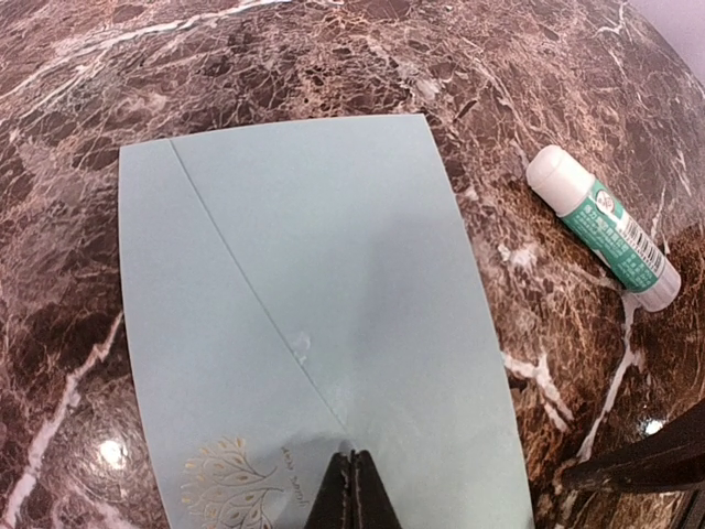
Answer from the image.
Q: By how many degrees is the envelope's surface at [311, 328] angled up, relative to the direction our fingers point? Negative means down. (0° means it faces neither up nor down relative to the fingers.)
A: 41
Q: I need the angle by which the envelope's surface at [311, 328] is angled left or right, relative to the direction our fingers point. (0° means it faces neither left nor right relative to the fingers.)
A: Right by 17 deg
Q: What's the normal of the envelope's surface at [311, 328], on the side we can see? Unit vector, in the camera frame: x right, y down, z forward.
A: x=0.22, y=-0.29, z=-0.93
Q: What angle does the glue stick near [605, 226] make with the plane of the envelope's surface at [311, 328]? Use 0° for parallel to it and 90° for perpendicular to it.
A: 1 deg
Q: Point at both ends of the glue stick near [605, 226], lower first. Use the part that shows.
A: [669, 303] and [536, 156]
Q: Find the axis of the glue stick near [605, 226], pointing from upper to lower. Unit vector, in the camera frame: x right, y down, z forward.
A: x=0.77, y=0.64, z=-0.03
